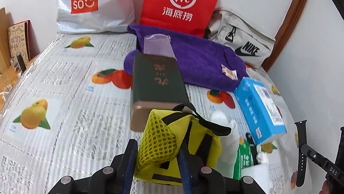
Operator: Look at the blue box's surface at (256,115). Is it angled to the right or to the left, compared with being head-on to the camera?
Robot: to the left
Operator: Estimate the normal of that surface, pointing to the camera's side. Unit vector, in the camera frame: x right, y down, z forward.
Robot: x=-0.96, y=-0.03, z=-0.29
